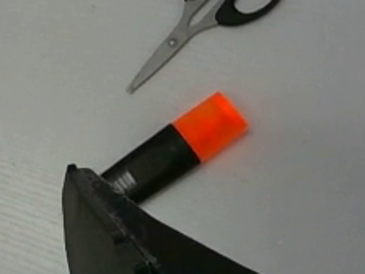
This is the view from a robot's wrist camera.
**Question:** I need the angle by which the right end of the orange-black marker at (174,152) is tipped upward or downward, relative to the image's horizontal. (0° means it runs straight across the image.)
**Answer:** 33 deg up

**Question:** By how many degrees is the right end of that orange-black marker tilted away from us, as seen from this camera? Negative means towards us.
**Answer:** 6

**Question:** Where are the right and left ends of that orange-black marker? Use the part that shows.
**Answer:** (238,111) and (113,192)

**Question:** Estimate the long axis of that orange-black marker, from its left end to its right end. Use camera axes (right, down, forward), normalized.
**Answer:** (0.82, -0.56, 0.12)

